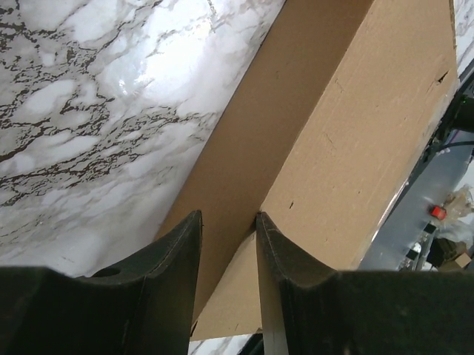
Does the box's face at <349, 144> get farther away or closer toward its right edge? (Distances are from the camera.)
Farther away
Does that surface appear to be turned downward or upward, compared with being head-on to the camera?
Down
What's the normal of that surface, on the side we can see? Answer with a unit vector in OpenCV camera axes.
[0.63, 0.36, -0.68]
